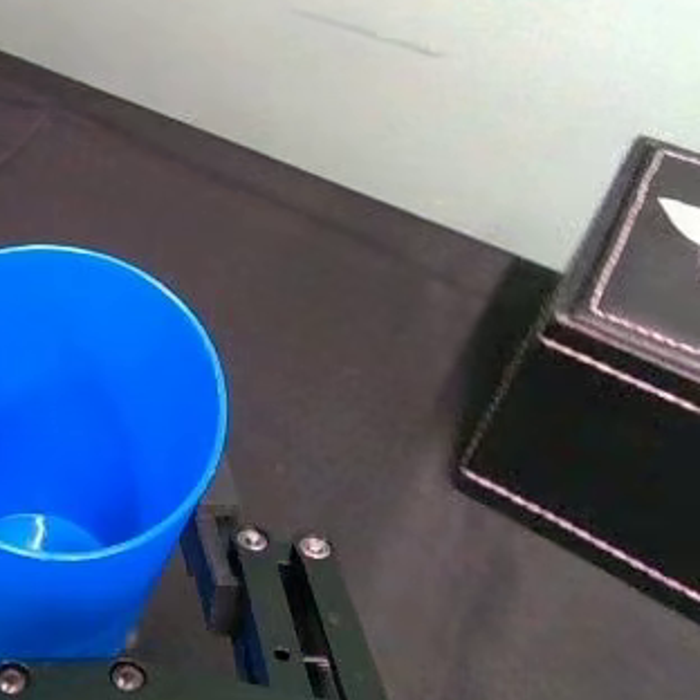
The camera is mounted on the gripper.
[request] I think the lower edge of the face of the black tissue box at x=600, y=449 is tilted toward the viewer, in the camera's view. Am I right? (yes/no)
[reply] no
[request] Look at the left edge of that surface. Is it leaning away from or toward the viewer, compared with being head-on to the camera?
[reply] away
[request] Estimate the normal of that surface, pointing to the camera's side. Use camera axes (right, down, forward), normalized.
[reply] [-0.39, 0.60, -0.69]
